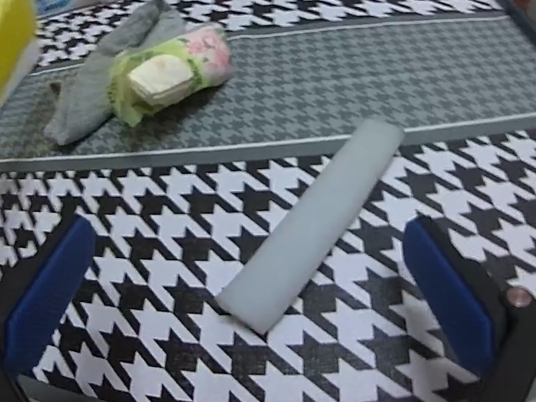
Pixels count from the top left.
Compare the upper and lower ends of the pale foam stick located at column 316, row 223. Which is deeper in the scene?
upper

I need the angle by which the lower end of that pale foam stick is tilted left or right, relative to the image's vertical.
37° left

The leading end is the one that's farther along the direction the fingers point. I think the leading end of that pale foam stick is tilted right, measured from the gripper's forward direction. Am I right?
yes

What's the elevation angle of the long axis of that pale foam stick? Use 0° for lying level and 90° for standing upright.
0°

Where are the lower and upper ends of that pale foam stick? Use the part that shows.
column 237, row 320 and column 388, row 120

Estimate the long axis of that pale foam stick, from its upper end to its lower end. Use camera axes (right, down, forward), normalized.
x=-0.60, y=0.70, z=-0.38

